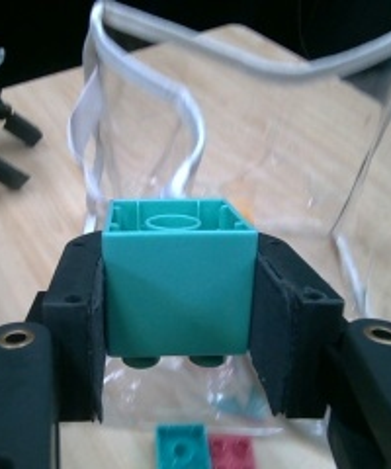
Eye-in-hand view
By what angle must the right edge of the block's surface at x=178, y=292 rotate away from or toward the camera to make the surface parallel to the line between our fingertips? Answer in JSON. {"turn": "none", "degrees": 0}
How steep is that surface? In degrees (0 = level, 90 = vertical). 54 degrees
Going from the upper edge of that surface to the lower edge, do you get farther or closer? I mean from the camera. Farther
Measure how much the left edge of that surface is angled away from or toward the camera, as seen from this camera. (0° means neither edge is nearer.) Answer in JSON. {"direction": "toward", "degrees": 6}
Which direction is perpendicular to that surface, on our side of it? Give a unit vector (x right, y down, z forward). (0.14, 0.24, -0.96)
